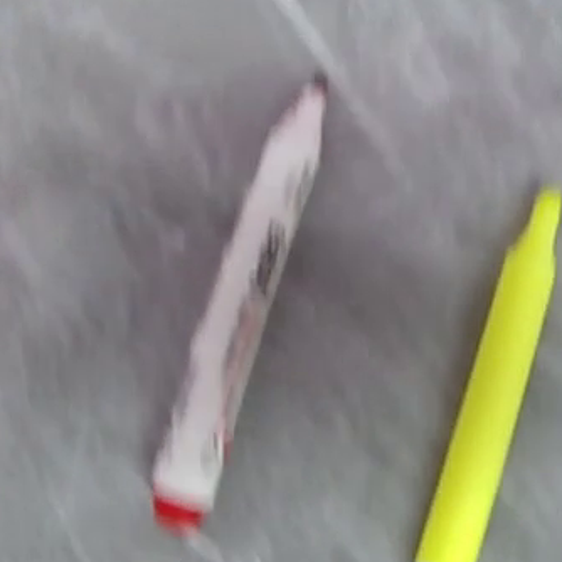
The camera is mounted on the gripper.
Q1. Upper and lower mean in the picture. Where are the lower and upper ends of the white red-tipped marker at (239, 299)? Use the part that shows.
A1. (174, 530) and (322, 77)

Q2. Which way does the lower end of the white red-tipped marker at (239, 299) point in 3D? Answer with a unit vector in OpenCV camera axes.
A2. (-0.28, 0.91, -0.31)

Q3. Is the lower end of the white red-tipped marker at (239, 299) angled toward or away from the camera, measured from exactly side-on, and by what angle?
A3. 18° toward the camera

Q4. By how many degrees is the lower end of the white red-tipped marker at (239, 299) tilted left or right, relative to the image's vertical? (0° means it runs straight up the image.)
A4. 18° left

